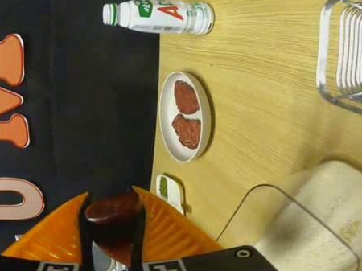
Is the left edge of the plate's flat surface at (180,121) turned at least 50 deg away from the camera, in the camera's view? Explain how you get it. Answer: Normal (right, down, forward): (-0.90, 0.13, -0.42)
Result: yes
